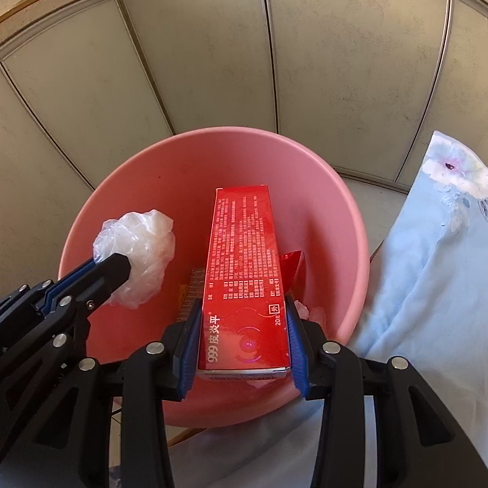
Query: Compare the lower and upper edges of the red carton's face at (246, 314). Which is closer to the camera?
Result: lower
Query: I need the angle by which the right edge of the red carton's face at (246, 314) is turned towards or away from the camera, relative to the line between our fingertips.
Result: towards by 7 degrees
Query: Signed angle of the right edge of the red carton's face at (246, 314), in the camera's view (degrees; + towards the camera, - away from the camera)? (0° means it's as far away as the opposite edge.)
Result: 6
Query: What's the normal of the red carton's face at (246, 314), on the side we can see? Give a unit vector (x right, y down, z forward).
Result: [-0.11, -0.63, -0.77]
